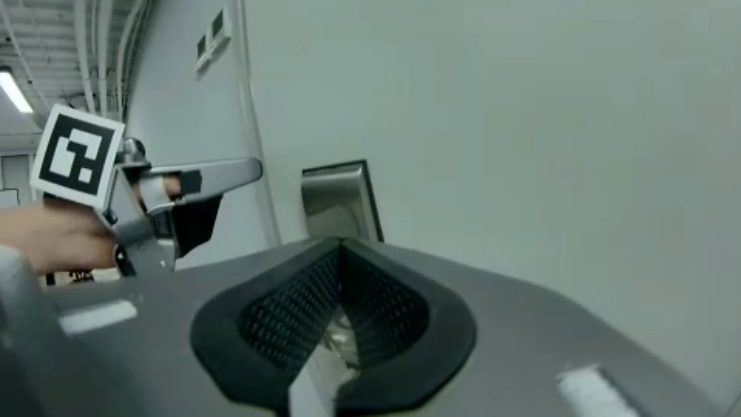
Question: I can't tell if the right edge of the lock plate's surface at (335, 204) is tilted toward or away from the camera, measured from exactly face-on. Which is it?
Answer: toward

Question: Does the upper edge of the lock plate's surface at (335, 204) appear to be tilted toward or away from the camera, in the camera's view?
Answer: toward

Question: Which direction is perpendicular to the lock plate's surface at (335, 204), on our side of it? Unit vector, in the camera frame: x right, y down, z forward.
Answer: [-0.48, 0.26, -0.84]

